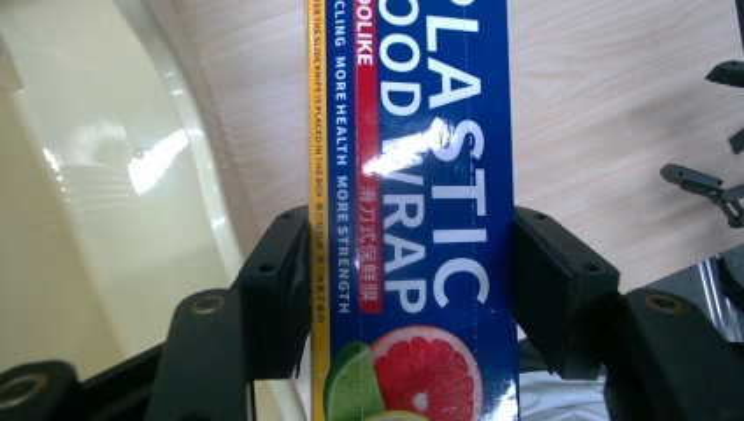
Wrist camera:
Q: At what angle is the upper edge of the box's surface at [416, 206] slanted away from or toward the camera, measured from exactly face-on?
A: 8° away from the camera.
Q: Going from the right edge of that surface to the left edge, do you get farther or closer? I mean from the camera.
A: Closer.
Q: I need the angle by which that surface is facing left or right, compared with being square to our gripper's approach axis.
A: 8° right.
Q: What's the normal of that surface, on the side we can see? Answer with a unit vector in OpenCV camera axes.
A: (0.13, -0.12, -0.98)
